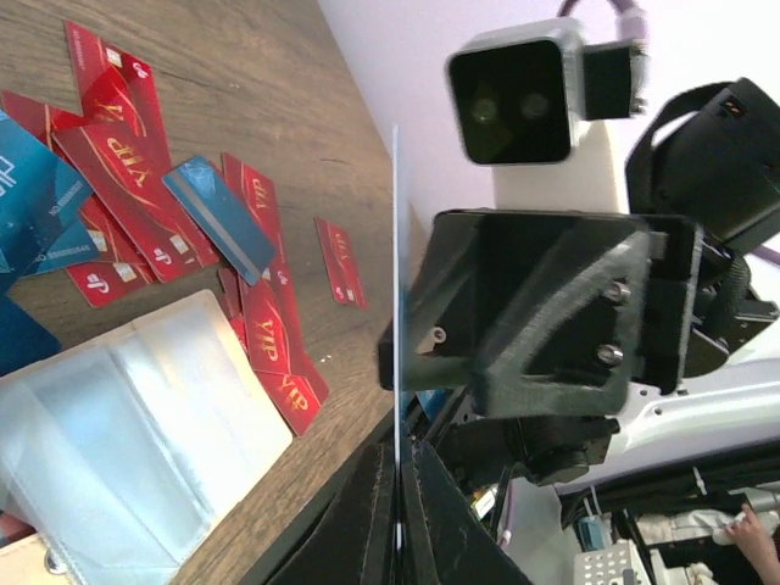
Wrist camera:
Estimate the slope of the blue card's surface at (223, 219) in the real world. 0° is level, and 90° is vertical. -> 1 degree.
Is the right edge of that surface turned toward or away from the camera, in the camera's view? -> Away.
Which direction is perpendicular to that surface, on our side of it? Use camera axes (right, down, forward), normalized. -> [0.84, -0.39, -0.38]
